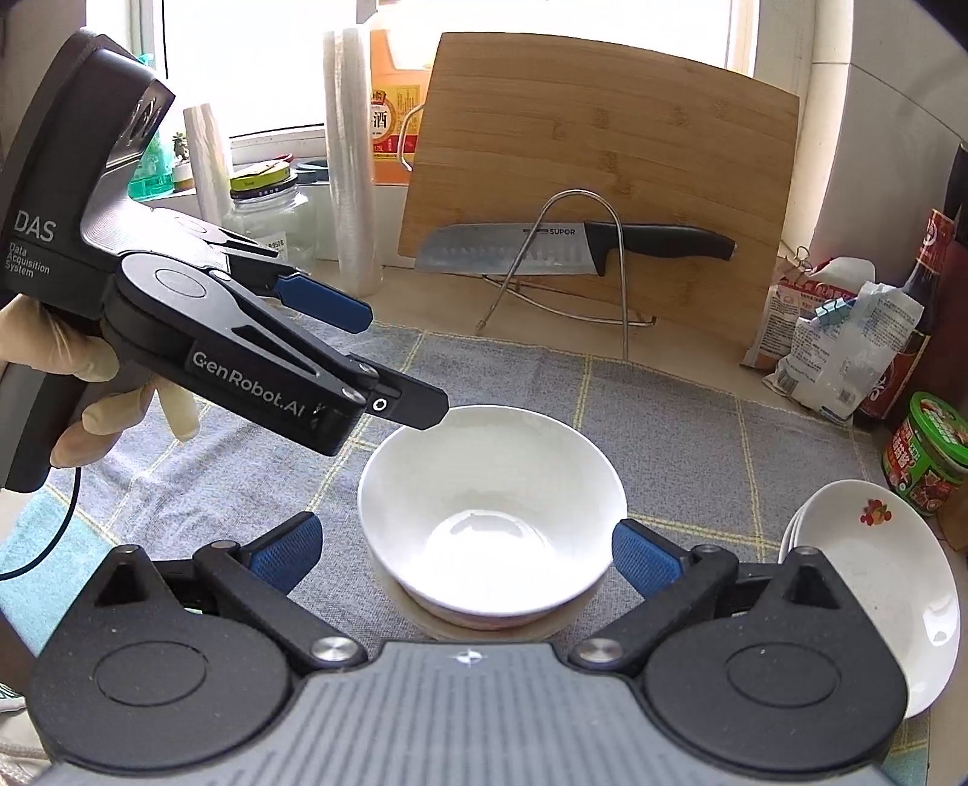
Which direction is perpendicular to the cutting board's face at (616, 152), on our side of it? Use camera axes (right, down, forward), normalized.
[-0.32, 0.27, -0.91]
